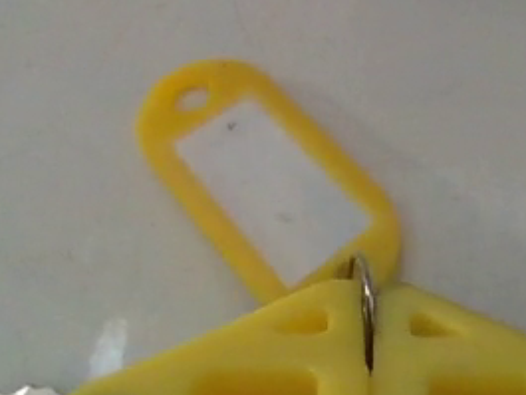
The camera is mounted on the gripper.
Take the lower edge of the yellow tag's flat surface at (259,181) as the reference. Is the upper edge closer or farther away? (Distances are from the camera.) farther away
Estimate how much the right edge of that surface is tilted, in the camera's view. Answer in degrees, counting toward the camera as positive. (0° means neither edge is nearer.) 14
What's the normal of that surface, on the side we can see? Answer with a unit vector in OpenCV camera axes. (-0.21, -0.43, -0.88)
